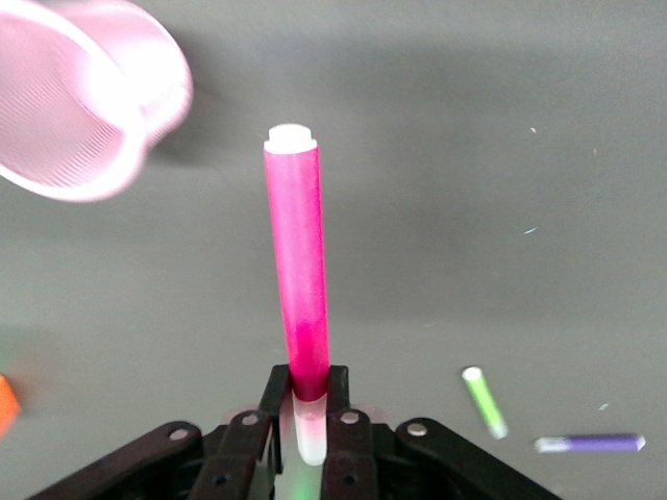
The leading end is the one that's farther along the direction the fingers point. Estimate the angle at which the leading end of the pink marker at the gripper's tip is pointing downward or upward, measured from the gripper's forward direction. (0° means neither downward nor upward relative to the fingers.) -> 65° down
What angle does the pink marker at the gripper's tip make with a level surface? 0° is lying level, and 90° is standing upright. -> 4°
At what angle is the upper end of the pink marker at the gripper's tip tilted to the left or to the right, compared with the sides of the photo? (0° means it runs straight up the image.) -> 5° left
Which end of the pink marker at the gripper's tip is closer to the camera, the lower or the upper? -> upper
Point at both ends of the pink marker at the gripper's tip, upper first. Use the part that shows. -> [286, 124] and [318, 463]
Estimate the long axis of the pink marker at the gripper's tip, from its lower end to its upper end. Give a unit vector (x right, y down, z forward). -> [-0.04, -0.87, -0.49]
